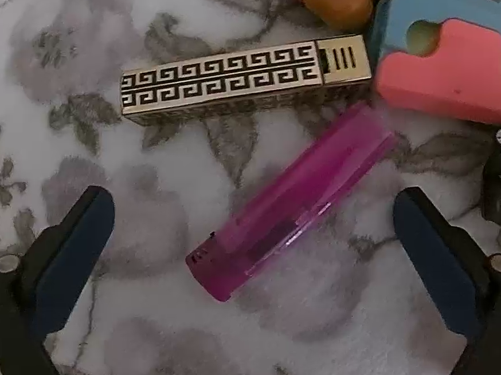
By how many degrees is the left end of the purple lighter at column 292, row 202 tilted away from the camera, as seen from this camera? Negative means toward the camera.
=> 3
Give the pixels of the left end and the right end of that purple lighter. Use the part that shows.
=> column 199, row 283 and column 380, row 113
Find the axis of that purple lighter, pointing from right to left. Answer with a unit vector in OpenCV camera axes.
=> (-0.72, 0.68, 0.10)
